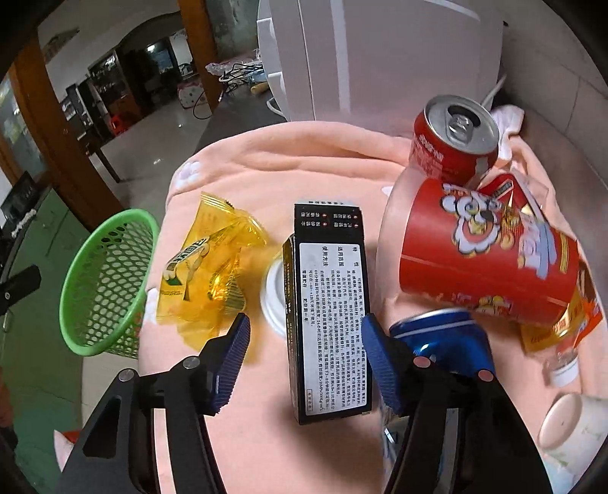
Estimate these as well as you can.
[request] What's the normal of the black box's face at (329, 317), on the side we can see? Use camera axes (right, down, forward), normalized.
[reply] [0.10, -0.31, -0.95]
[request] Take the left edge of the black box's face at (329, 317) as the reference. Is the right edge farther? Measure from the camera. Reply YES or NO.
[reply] YES
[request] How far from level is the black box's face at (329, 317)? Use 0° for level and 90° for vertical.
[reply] 22 degrees.
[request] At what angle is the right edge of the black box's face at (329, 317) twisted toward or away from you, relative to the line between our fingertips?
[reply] 6 degrees away from me.
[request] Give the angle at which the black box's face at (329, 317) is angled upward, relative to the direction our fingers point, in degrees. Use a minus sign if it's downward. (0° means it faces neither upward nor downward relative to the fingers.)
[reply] 30
